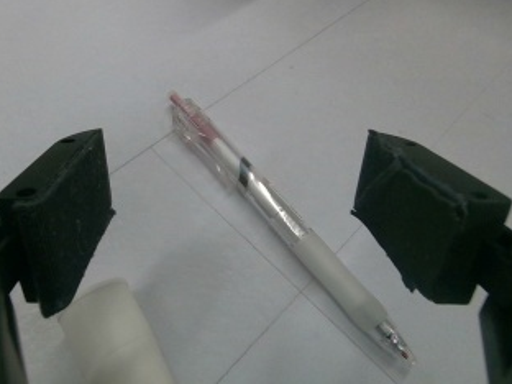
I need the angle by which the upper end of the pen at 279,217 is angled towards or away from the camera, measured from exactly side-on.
15° away from the camera.
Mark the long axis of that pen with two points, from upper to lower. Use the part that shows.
167,97 and 414,360
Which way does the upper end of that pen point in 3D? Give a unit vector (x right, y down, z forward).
x=-0.65, y=-0.70, z=0.30
